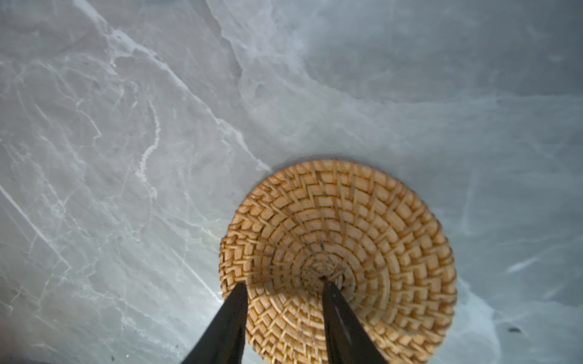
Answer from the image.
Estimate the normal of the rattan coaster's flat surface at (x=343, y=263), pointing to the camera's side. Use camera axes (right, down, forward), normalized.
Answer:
(-0.19, 0.11, -0.98)
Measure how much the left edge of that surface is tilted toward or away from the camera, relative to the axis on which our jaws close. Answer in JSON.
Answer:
{"direction": "away", "degrees": 12}
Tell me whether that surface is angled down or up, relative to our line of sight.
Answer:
Down.
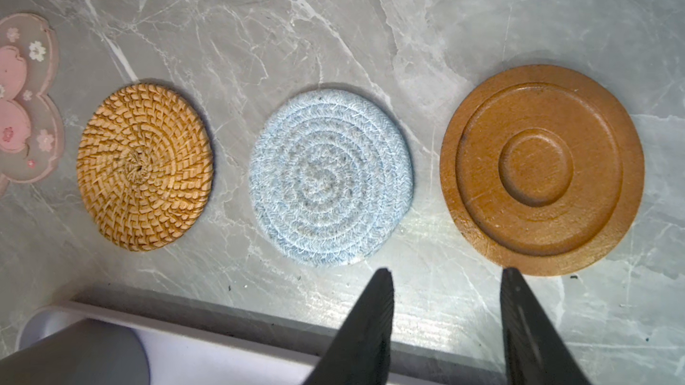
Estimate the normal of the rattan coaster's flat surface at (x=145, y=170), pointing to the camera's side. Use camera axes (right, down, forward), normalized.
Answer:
(-0.44, 0.20, -0.87)
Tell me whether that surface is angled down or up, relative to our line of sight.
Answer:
Down.
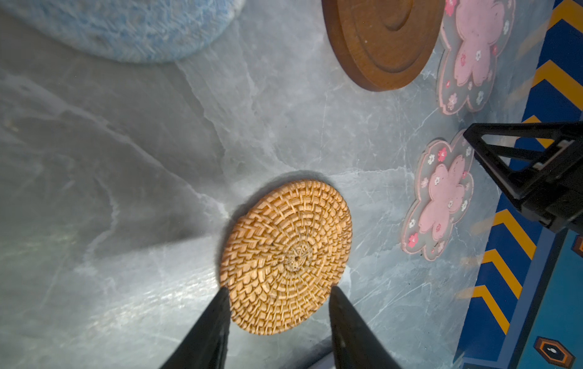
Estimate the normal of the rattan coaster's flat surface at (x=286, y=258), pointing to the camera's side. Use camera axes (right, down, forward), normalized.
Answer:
(0.53, 0.23, -0.82)
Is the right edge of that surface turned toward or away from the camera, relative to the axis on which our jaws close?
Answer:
Away.
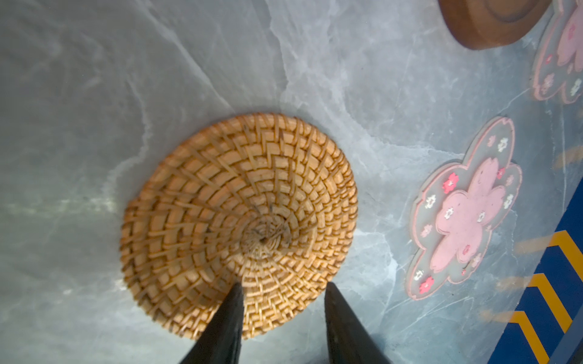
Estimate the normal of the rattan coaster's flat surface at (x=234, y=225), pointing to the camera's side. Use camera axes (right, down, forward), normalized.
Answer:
(0.41, 0.29, -0.86)
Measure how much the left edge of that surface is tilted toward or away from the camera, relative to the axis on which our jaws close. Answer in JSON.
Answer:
{"direction": "toward", "degrees": 23}
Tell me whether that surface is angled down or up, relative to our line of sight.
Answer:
Down.
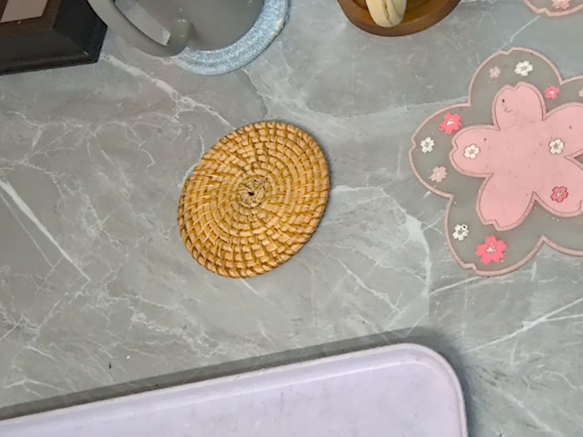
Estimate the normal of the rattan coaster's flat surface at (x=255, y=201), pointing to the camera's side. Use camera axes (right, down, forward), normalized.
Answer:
(-0.48, -0.35, -0.80)
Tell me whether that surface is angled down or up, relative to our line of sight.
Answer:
Up.
